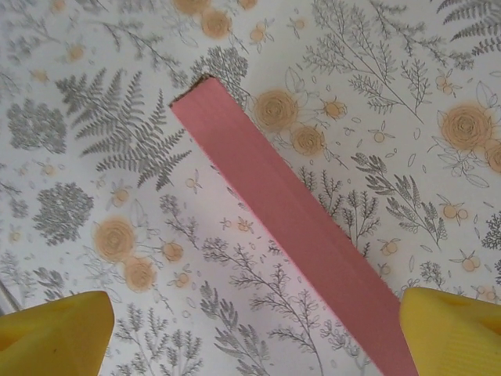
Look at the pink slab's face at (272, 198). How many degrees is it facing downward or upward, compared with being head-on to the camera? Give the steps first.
Normal (right, down, forward): (-0.02, -0.06, -1.00)
Result: Upward by 2 degrees.
